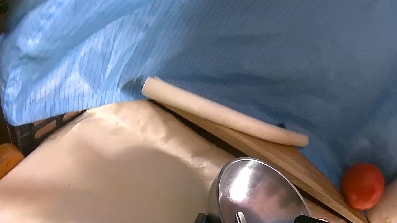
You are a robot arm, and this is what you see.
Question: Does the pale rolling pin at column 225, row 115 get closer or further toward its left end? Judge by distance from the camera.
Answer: closer

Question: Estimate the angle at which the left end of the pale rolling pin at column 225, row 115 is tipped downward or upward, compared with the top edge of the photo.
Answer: 20° upward

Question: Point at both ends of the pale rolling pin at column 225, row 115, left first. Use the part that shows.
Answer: column 142, row 89 and column 306, row 148

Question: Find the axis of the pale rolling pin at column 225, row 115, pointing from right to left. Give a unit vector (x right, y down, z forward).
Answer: x=-0.93, y=-0.31, z=-0.19

